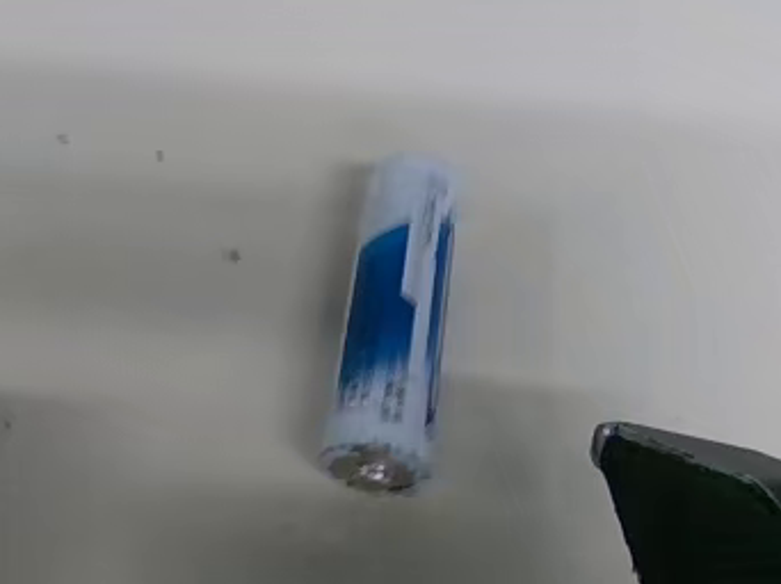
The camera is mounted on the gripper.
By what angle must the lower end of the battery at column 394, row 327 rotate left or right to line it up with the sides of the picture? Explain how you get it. Ends: lower column 373, row 490; upper column 415, row 158
Result: turn it right by 7 deg
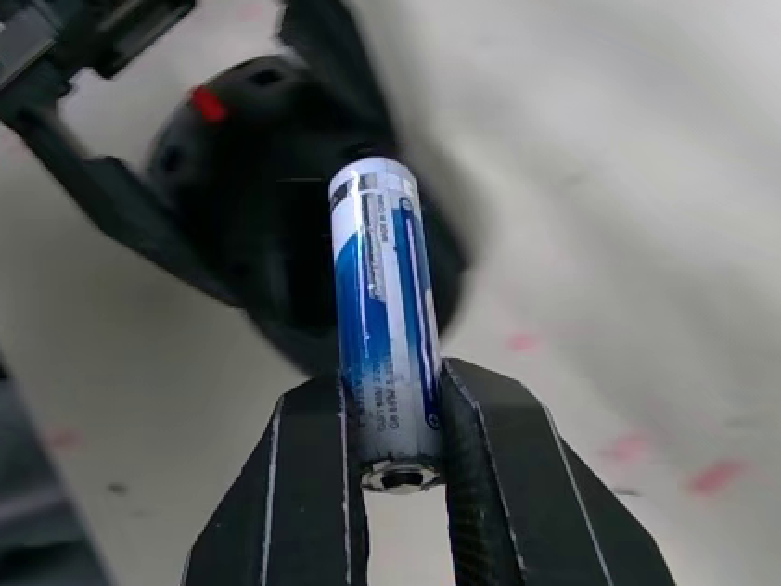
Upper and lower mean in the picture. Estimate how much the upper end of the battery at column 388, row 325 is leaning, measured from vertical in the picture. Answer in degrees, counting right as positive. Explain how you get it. Ends: upper column 371, row 157; lower column 405, row 492
Result: -6
